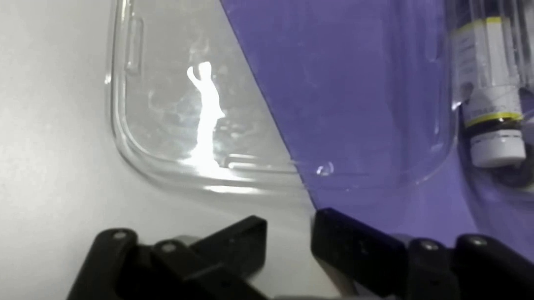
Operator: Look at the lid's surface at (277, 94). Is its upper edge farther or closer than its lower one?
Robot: Farther.
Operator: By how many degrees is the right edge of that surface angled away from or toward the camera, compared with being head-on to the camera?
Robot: Away by 25°.
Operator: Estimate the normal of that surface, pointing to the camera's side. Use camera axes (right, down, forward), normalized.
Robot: x=0.37, y=-0.28, z=-0.89
